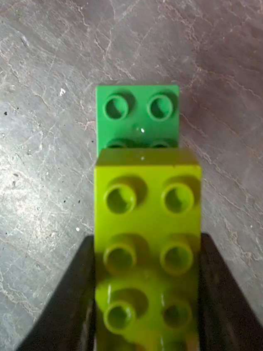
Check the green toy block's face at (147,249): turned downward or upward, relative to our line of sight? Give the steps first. Normal (right, down, forward): (0.00, 0.30, -0.95)
Result: down
